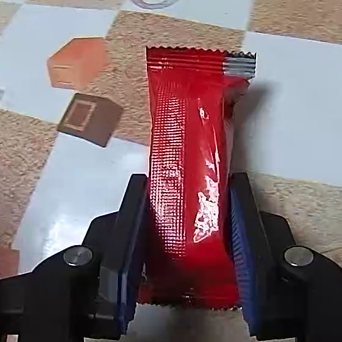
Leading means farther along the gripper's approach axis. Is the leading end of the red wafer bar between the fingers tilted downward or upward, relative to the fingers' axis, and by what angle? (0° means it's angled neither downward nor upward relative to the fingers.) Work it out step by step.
Ends: upper x=193, y=48; lower x=185, y=307
Axis, lower to upper (right, down, forward): x=0.05, y=-0.97, z=0.23
Fingers: x=0.05, y=-0.46, z=0.89
Result: up by 49 degrees
